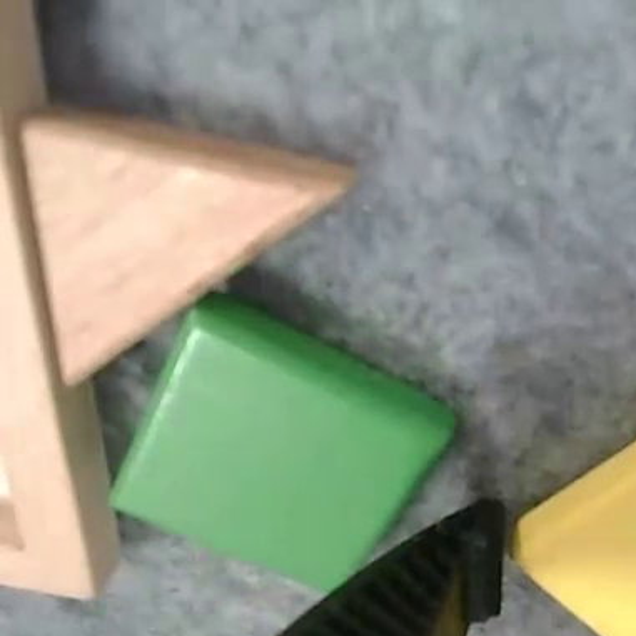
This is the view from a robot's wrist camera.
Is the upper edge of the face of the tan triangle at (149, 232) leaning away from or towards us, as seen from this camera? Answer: towards
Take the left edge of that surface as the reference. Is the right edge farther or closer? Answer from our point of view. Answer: closer
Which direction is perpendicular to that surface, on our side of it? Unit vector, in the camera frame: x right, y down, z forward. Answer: [-0.32, 0.42, -0.85]
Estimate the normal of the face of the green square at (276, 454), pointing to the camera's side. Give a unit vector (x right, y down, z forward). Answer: [-0.31, 0.43, -0.85]
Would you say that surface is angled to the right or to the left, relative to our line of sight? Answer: left
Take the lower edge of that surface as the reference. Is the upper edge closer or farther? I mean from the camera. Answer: closer
